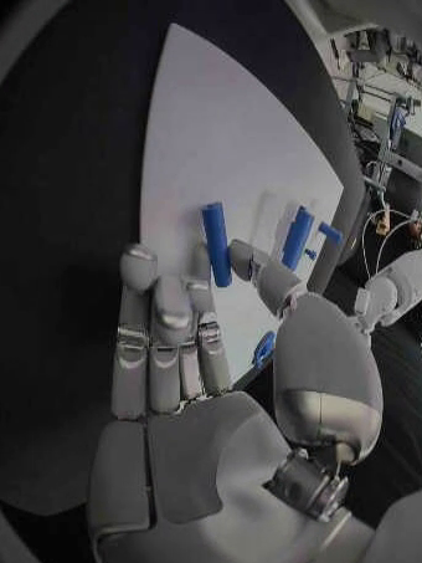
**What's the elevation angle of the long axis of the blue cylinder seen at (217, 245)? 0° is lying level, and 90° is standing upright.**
3°.

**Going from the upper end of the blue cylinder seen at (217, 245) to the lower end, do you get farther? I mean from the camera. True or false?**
True.

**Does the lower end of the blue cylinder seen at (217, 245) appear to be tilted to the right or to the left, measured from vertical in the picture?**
Right.

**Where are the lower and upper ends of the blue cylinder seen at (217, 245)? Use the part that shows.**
(225, 286) and (210, 204)

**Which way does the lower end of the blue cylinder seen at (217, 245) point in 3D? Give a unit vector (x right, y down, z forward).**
x=0.22, y=0.72, z=0.66

